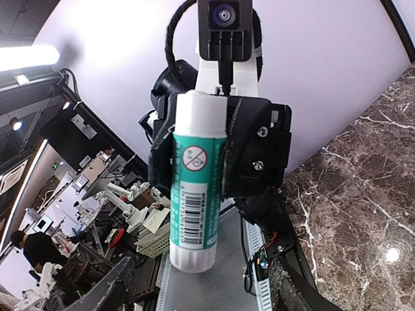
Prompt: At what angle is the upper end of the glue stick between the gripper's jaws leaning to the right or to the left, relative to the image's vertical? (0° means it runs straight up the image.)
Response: 3 deg right.

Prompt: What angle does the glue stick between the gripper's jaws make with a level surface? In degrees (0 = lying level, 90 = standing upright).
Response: 43 deg.

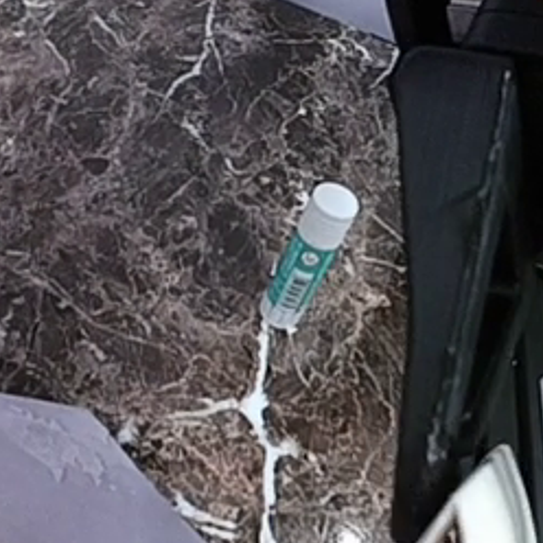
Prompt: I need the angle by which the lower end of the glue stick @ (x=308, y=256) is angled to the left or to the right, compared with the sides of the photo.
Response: 26 deg left.

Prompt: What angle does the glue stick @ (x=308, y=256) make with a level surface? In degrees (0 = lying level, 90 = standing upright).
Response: 89 deg.

